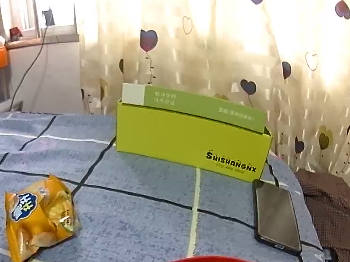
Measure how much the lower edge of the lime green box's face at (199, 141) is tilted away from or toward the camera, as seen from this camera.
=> 22 deg away from the camera
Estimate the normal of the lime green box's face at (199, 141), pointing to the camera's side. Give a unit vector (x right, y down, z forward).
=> (-0.10, 0.34, -0.93)
